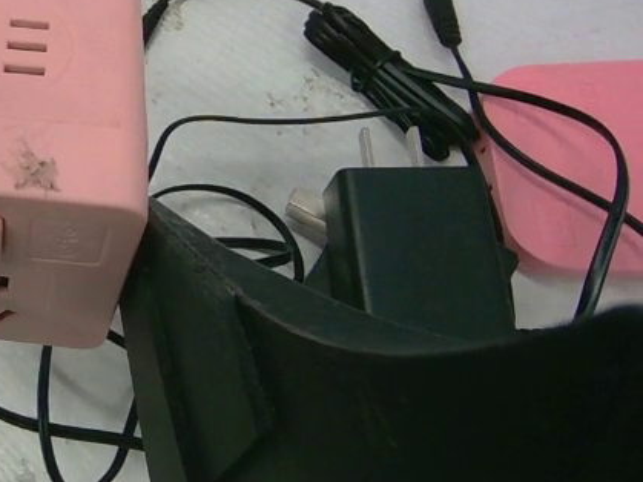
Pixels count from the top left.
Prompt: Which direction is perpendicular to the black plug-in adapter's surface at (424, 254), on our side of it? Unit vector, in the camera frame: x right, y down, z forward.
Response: [0.17, -0.24, -0.96]

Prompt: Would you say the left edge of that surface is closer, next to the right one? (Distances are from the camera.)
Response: yep

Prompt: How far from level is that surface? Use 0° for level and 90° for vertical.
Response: 3°

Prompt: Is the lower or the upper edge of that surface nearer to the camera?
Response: the lower edge

